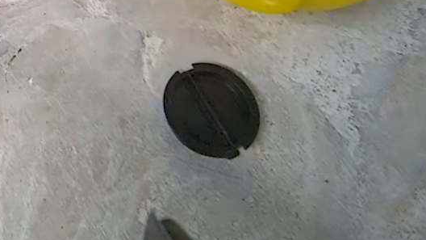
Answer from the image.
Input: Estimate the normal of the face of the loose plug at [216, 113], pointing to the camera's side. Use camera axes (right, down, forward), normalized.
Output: (0.20, -0.29, -0.94)
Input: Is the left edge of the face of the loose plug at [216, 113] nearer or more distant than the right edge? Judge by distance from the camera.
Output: Nearer.
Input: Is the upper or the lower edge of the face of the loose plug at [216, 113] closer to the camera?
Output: Lower.
